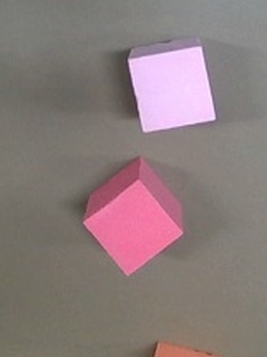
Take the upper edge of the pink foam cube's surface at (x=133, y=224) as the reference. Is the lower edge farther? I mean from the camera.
Yes.

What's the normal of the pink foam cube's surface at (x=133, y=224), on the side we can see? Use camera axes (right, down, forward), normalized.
[-0.07, 0.40, -0.92]

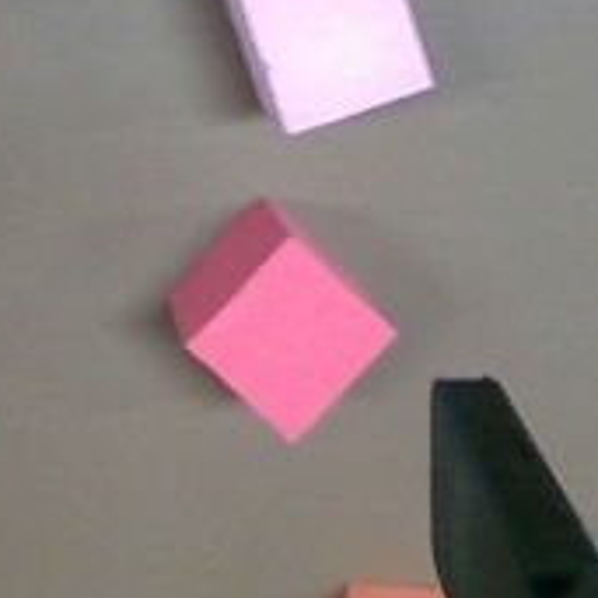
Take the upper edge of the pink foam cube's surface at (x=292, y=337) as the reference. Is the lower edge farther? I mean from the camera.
Yes.

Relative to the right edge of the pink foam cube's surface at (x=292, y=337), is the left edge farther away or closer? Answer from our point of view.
Closer.

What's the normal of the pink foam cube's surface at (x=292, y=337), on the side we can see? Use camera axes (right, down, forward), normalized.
[0.18, 0.37, -0.91]

